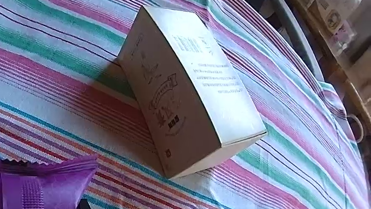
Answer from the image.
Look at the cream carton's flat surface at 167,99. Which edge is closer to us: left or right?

Right

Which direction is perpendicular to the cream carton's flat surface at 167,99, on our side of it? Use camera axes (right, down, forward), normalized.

(-0.71, 0.09, -0.70)

